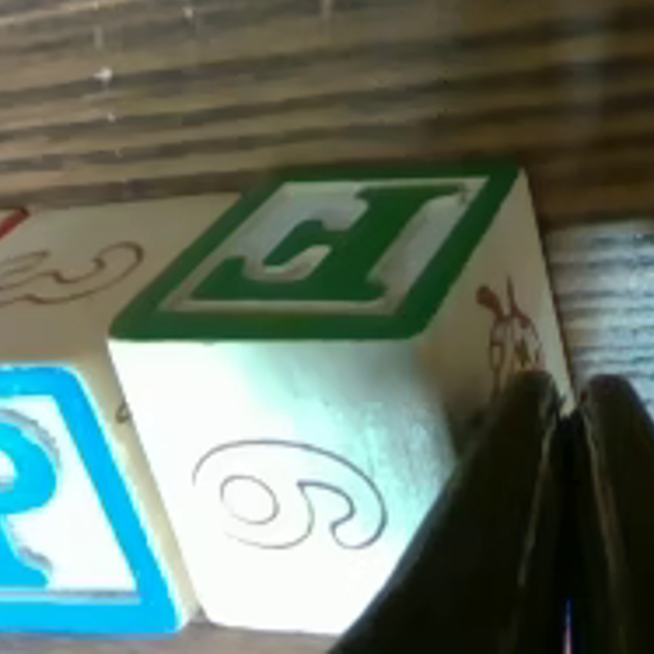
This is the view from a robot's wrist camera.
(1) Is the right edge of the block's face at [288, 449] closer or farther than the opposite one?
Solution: Closer.
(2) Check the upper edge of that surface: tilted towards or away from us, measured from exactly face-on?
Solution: Towards us.
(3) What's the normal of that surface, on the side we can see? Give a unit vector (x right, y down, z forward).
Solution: x=-0.39, y=0.53, z=-0.75
